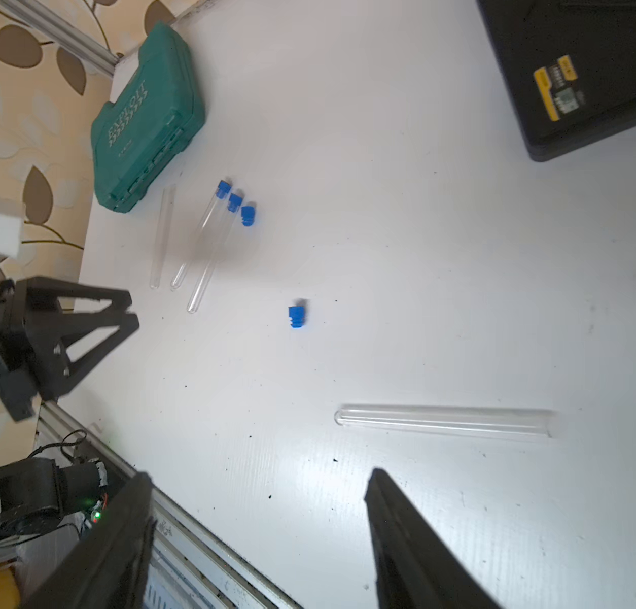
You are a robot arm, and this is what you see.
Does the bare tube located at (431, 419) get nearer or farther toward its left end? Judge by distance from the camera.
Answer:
farther
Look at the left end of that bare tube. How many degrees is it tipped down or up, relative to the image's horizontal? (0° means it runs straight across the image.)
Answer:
up by 3°
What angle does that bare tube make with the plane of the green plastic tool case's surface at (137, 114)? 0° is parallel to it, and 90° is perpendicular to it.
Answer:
1°
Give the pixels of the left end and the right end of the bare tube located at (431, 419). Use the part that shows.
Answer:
(334, 414) and (555, 426)
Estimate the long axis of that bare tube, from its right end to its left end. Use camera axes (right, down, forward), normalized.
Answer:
(-0.88, 0.13, 0.46)
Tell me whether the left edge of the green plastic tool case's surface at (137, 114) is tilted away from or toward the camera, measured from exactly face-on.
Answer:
away
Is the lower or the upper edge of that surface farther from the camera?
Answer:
upper
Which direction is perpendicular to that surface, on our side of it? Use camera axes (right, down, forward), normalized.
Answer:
(-0.49, -0.12, -0.87)
